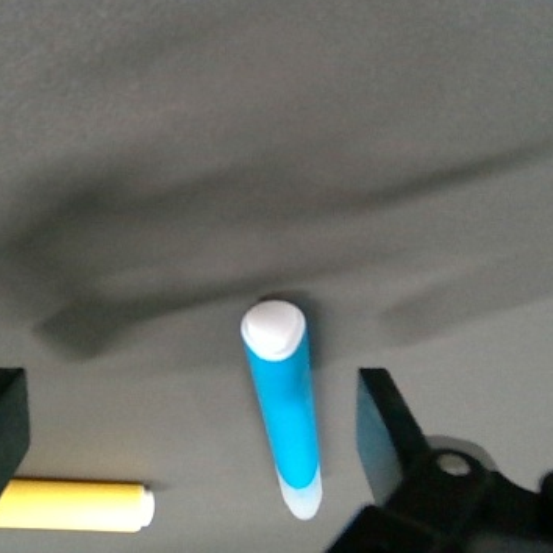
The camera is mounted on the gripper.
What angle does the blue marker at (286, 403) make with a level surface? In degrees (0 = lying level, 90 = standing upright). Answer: 2 degrees
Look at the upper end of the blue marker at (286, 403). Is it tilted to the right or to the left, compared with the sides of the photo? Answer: Left
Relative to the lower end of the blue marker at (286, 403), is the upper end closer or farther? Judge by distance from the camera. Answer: Closer
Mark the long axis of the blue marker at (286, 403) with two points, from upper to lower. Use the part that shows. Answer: (269, 300) and (305, 519)
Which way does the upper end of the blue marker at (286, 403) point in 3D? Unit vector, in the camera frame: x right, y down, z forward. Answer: x=-0.08, y=-0.60, z=-0.79
